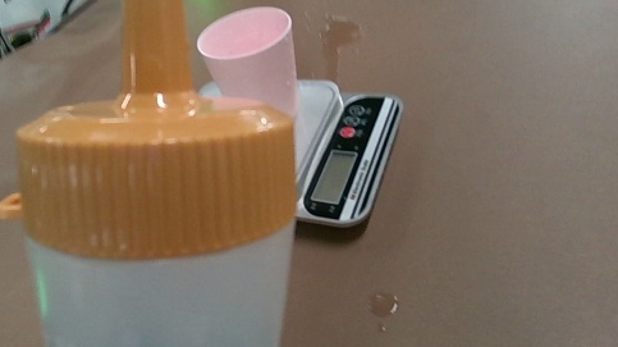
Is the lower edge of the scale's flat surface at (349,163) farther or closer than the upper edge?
closer
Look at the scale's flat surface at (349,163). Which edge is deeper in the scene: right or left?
left
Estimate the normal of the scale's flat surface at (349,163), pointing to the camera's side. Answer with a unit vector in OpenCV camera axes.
(-0.17, -0.68, -0.71)
